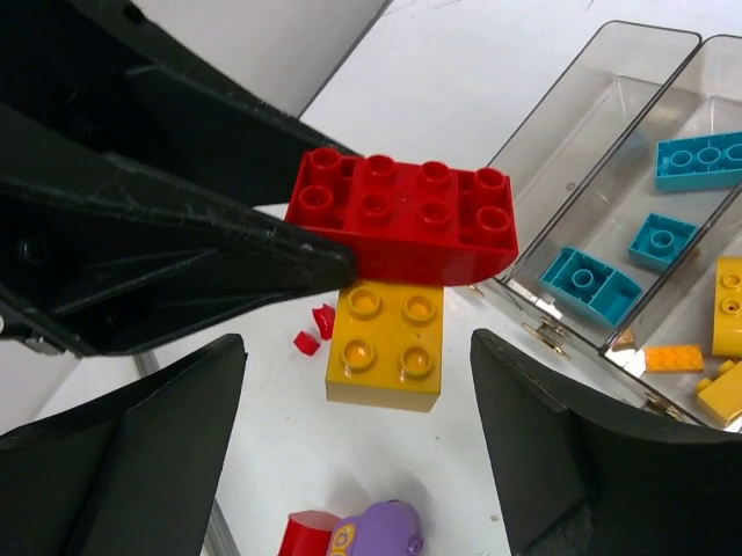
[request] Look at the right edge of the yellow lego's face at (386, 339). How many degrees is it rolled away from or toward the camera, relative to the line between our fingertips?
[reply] 3 degrees away.
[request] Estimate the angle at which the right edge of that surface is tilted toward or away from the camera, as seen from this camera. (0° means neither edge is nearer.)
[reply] 4 degrees away.
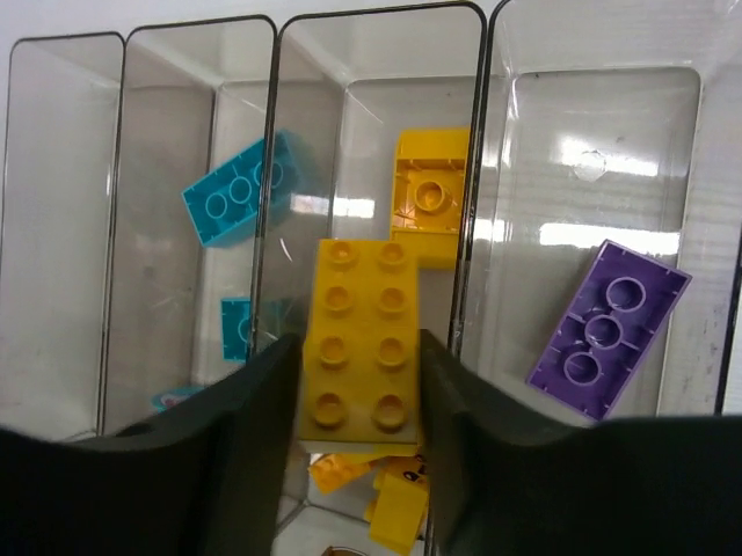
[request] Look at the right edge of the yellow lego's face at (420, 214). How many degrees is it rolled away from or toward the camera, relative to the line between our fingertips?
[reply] 21 degrees toward.
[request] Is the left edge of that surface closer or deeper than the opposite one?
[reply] Deeper.
